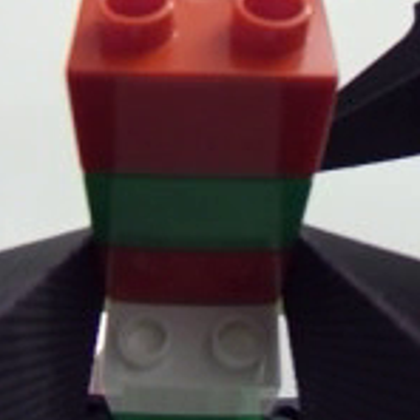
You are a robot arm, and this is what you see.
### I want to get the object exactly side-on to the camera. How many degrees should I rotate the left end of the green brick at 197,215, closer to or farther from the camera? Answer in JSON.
{"turn": "farther", "degrees": 2}

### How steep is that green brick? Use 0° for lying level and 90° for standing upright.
19 degrees

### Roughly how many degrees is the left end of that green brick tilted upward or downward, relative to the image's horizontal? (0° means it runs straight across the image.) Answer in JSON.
{"direction": "up", "degrees": 2}

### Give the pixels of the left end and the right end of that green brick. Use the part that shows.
84,209 and 310,217

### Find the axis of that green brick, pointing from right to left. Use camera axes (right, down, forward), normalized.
(-1.00, -0.03, -0.05)

